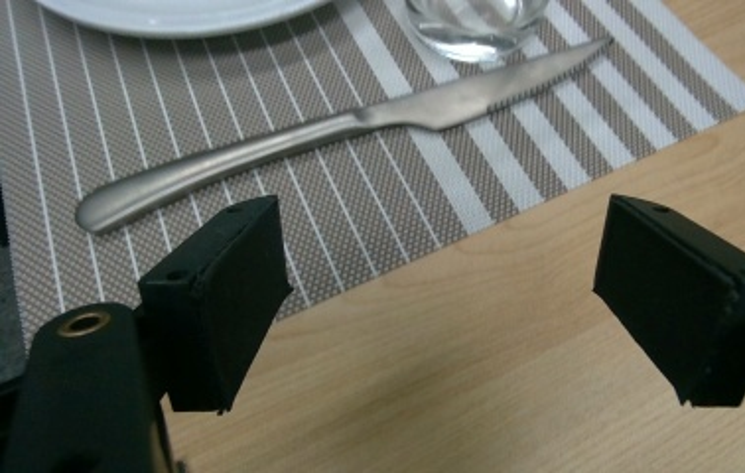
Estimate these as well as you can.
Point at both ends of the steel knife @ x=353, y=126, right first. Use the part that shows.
x=612, y=55 and x=70, y=206
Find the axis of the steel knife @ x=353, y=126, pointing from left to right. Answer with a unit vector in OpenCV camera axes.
x=0.95, y=-0.31, z=0.06
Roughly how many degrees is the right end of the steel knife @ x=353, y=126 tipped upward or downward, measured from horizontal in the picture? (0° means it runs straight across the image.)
up by 16°
